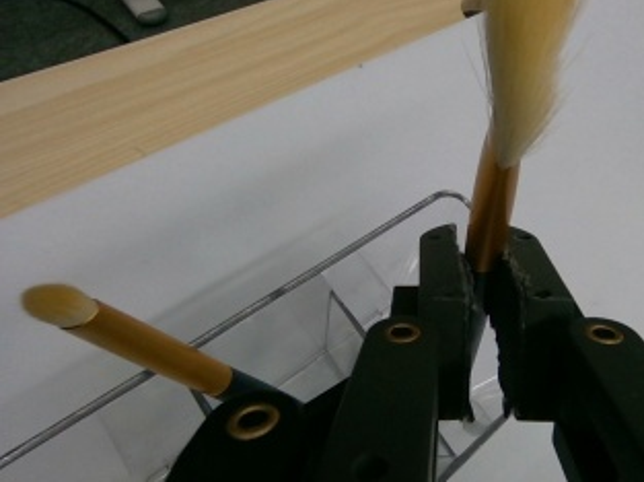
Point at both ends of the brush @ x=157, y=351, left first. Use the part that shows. x=26, y=290 and x=265, y=401
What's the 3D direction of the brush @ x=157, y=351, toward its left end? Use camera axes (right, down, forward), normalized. [-0.50, -0.56, -0.67]
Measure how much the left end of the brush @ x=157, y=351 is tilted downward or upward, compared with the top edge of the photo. 25 degrees up
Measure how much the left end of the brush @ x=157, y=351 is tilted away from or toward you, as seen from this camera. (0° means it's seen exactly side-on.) 38 degrees toward
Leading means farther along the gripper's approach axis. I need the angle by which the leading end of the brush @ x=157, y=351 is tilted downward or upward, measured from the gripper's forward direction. 54 degrees down
